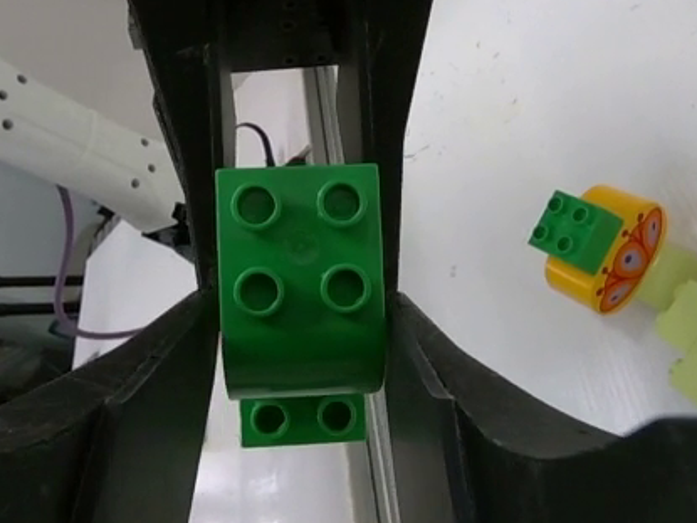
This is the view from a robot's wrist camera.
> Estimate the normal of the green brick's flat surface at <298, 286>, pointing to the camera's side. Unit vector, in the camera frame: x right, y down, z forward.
x=0.05, y=0.02, z=-1.00
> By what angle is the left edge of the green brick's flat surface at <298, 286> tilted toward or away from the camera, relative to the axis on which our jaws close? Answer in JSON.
{"direction": "toward", "degrees": 1}
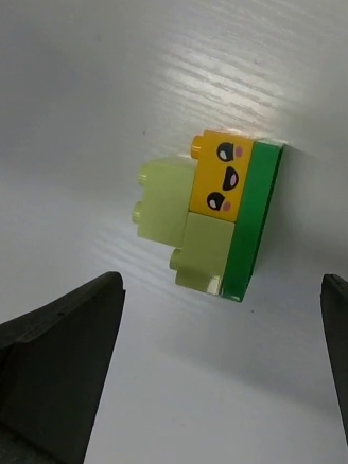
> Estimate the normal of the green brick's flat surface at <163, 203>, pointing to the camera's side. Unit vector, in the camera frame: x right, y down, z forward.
x=-0.33, y=0.22, z=-0.92
